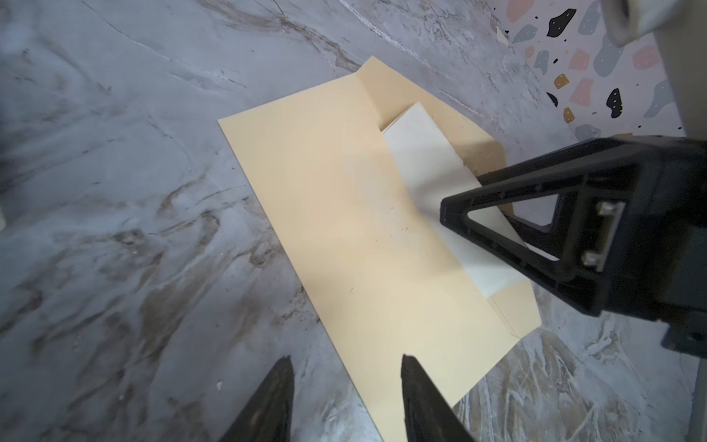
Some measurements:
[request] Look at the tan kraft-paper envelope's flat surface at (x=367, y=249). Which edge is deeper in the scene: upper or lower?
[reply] upper
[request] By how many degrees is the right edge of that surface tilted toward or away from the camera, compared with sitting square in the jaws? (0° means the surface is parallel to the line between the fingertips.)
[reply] 20° away
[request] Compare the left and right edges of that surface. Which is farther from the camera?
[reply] right
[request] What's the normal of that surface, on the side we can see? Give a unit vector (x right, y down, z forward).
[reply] (0.37, -0.38, -0.85)
